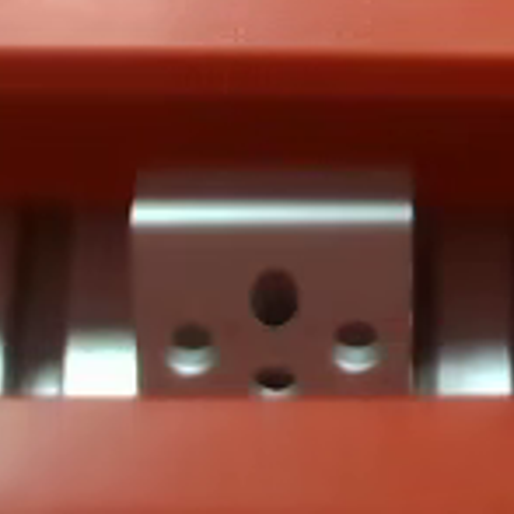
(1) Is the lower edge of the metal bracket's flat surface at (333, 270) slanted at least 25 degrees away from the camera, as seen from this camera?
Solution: yes
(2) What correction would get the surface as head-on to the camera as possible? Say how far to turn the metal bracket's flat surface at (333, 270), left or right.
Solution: turn it 4 degrees right
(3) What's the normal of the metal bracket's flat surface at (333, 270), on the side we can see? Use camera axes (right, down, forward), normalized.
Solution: [-0.08, 0.55, -0.83]
